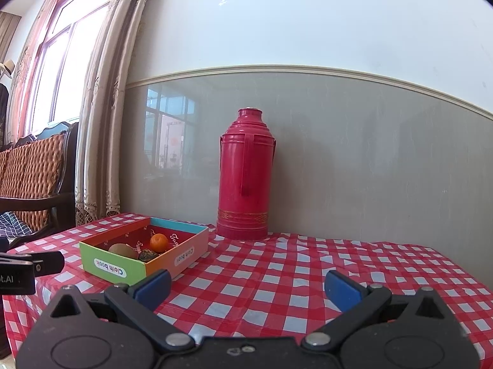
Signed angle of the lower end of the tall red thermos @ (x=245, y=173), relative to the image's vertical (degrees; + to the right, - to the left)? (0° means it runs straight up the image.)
-4
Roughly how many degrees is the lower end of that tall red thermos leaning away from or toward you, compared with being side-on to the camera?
2 deg away
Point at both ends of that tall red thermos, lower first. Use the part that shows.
(x=241, y=240) and (x=250, y=107)
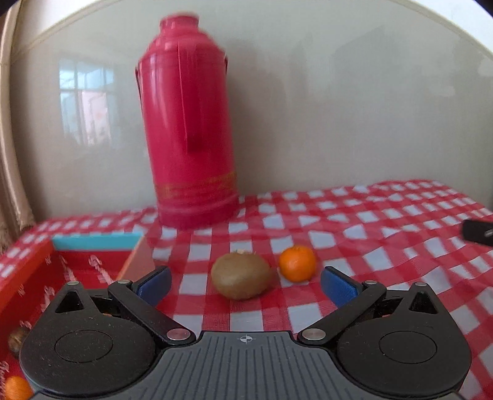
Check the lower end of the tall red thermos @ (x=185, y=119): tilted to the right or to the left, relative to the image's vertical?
right
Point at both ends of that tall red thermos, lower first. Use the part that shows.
(x=204, y=227) and (x=174, y=14)
